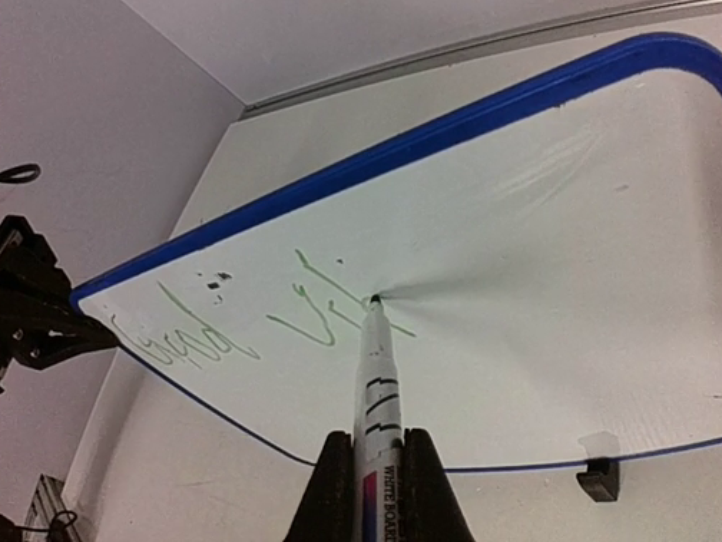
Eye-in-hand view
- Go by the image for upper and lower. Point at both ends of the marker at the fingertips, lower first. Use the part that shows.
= (378, 541) and (377, 296)
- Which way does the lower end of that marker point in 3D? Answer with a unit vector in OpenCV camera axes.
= [-0.03, 0.39, -0.92]
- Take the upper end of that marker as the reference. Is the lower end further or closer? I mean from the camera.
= Closer.
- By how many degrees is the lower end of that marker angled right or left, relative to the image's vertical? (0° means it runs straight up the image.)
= 0 degrees.
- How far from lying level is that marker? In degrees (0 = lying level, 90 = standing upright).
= 27 degrees.
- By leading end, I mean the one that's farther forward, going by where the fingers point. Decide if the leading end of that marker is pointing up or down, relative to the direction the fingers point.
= Down.
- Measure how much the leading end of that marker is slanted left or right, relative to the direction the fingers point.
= 0 degrees.
